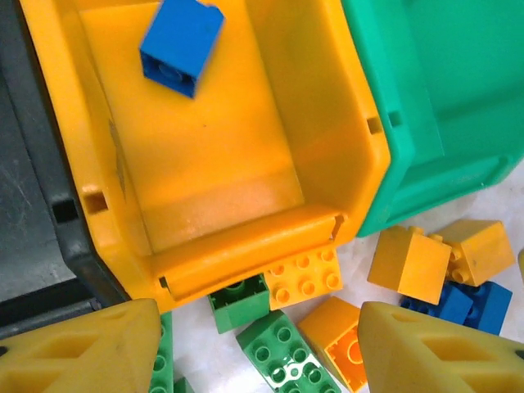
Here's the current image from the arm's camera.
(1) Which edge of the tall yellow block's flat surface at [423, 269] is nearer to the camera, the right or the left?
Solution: The left edge
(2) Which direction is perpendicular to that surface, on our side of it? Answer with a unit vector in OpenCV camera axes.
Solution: (0.27, -0.06, -0.96)
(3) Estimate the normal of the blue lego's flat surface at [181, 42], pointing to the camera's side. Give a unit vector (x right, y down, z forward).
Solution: (0.30, -0.02, -0.95)
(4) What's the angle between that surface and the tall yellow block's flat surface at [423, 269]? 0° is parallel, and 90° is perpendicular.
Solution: 3 deg
